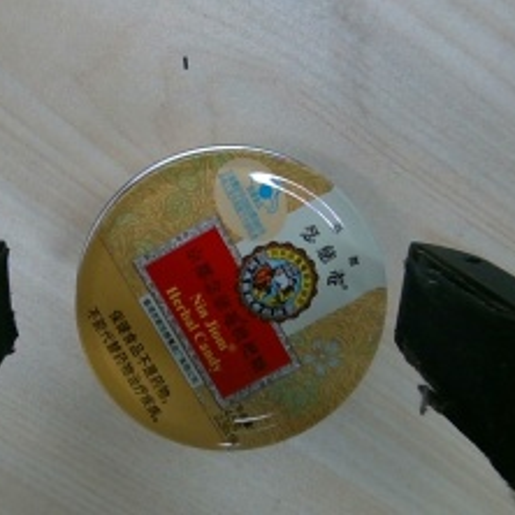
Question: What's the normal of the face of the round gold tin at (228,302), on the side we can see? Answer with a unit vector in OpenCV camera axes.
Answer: x=0.20, y=0.18, z=-0.96

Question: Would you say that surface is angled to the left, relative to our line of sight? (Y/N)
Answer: N

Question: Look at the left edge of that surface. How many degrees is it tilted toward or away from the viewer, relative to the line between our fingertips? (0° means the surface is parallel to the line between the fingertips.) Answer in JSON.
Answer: {"direction": "none", "degrees": 0}

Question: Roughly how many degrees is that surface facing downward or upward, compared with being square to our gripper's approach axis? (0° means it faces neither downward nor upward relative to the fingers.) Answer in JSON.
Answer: {"direction": "up", "degrees": 10}

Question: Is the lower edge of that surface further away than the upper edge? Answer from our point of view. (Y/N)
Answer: Y

